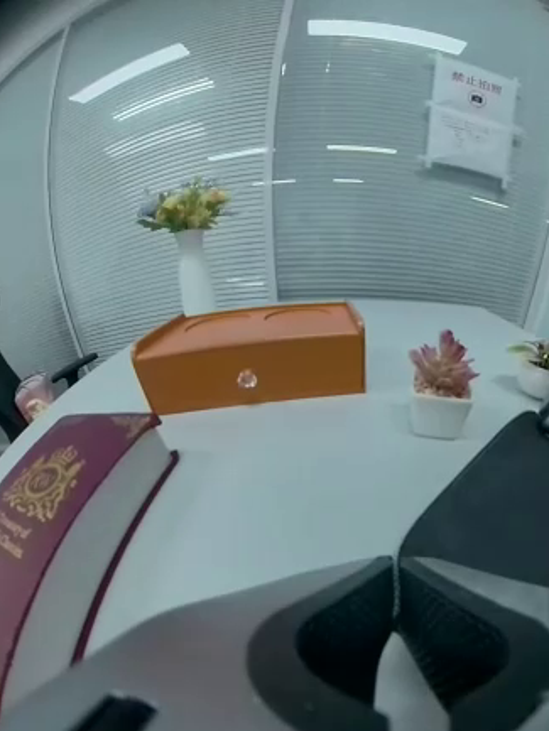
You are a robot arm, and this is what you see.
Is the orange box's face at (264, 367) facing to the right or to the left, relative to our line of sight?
Left
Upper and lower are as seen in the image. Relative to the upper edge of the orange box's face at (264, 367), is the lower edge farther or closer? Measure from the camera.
Farther
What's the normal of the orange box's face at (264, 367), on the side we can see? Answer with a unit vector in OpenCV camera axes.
(-0.12, 0.36, -0.93)
